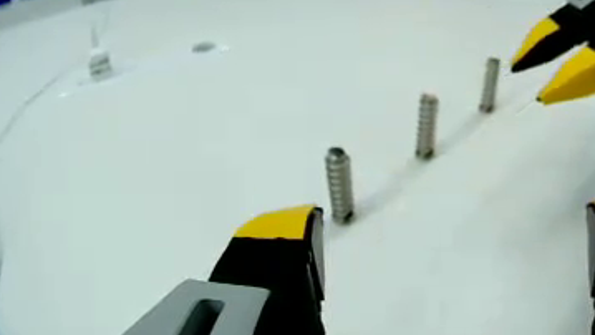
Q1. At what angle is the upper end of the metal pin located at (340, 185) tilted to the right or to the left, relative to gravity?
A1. 1 degree right

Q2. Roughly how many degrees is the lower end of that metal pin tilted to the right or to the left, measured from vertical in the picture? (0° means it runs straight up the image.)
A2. 6 degrees right

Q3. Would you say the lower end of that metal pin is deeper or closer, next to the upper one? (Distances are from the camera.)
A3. deeper

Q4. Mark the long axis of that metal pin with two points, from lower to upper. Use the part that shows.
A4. (344, 223) and (336, 148)

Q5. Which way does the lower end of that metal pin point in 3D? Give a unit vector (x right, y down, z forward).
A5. x=0.12, y=0.76, z=0.64

